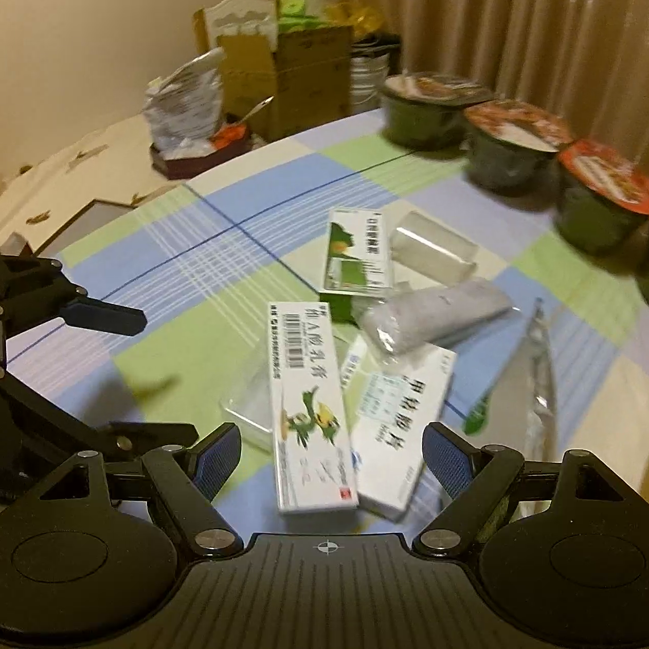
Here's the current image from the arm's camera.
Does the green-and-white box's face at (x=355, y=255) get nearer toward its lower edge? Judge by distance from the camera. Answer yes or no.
yes
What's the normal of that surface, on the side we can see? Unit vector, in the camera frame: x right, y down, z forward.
(0.02, -0.61, -0.79)
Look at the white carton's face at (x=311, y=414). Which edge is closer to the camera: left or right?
left
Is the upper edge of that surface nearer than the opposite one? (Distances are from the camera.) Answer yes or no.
no
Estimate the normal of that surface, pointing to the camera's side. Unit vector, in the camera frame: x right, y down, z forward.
(0.16, -0.62, -0.77)
